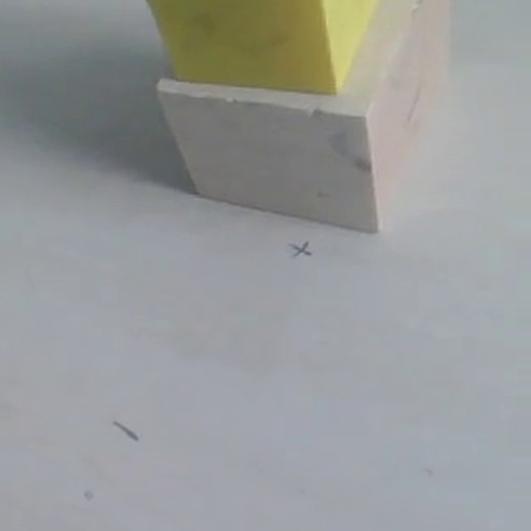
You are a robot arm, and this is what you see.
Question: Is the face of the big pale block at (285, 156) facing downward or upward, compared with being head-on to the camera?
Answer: Down.

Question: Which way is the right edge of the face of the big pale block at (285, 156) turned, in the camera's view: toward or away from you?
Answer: Toward.

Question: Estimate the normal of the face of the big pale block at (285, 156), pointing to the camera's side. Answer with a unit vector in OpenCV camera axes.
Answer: [-0.38, 0.84, -0.38]

